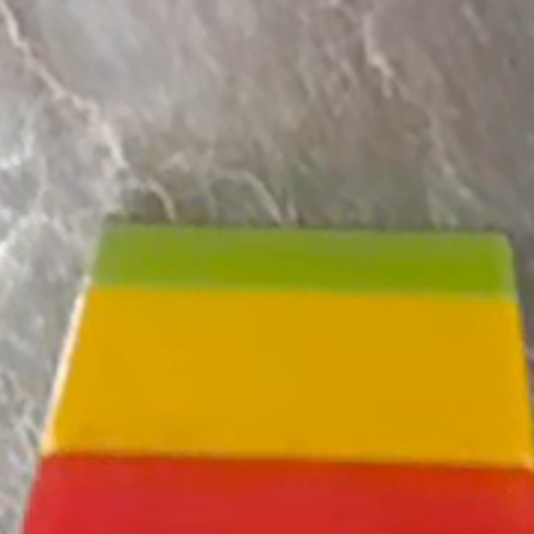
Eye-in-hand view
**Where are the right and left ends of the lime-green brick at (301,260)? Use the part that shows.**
(511,267) and (94,254)

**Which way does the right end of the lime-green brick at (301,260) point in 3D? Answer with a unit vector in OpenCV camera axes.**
(1.00, 0.03, 0.00)

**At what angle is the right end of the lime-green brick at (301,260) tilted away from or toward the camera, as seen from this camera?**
away by 1 degree

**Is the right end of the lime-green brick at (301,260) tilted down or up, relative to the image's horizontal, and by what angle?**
down by 2 degrees

